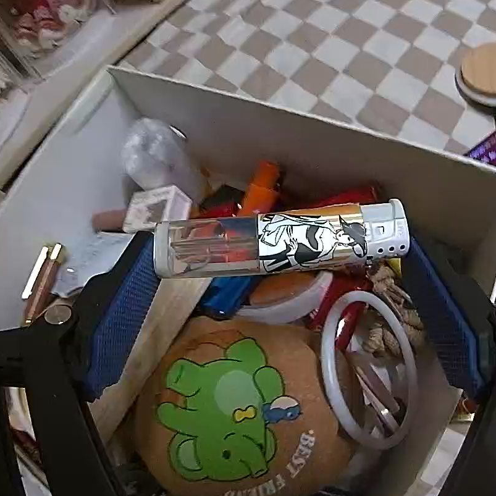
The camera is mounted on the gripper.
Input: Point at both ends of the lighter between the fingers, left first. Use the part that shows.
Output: (150, 252) and (408, 226)
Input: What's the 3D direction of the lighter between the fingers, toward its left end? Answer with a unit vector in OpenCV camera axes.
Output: (-0.99, 0.09, 0.12)
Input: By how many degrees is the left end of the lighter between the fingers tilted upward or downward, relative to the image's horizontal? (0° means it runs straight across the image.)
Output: Down by 6 degrees
